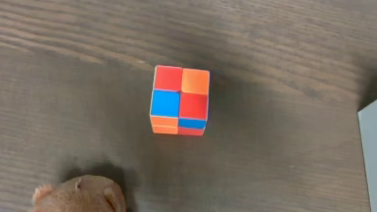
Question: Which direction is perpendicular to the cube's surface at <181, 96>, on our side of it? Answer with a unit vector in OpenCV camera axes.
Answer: x=0.04, y=-0.35, z=-0.93

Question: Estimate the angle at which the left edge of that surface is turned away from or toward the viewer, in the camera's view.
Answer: 1 deg toward the viewer

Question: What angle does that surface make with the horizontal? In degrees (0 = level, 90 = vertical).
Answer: 2 deg

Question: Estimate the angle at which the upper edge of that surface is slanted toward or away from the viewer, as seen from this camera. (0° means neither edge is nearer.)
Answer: 22 deg away from the viewer

